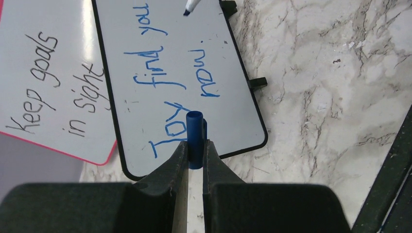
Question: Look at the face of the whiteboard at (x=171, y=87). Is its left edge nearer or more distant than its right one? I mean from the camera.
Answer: Nearer

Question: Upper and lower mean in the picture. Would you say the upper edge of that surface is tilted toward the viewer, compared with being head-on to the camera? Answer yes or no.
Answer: No

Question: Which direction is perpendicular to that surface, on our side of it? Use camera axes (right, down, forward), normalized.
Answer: x=0.30, y=-0.30, z=-0.90

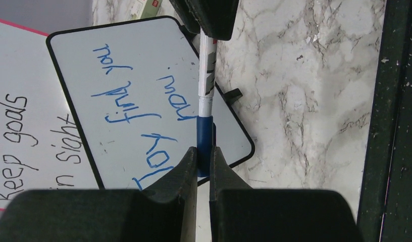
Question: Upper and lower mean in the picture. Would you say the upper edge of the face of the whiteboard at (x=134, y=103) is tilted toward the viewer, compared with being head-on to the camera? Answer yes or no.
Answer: No

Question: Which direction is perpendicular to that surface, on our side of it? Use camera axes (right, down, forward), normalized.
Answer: x=0.22, y=-0.44, z=-0.87

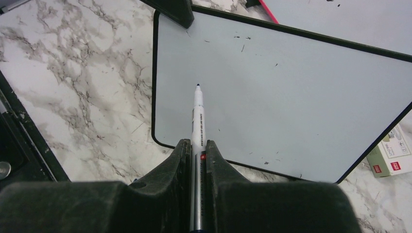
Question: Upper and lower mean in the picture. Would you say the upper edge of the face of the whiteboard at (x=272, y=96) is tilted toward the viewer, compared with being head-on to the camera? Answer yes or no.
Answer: Yes

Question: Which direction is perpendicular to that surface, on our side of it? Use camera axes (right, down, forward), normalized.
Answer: x=-0.16, y=0.59, z=-0.79

